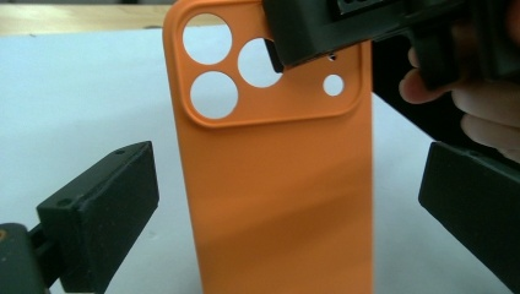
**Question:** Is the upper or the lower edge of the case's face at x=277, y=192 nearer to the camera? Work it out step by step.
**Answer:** Normal (right, down, forward): [0.12, 0.17, -0.98]
Result: the upper edge

